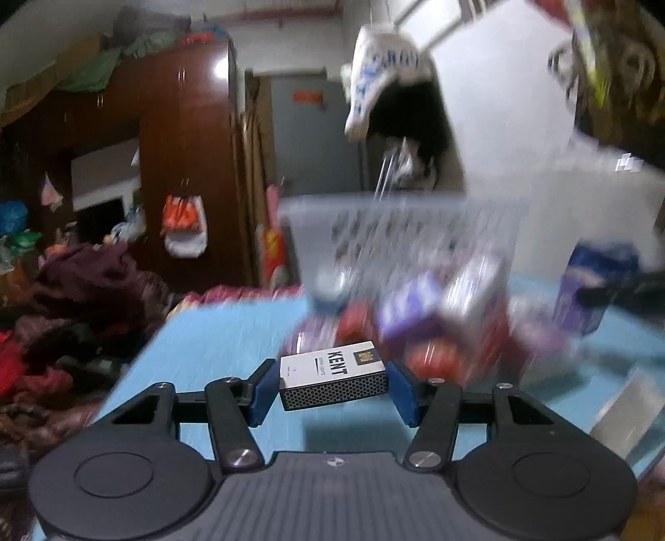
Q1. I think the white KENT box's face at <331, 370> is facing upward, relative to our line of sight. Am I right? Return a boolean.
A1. True

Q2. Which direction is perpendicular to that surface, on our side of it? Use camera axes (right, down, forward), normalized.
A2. [-0.13, -0.96, -0.27]

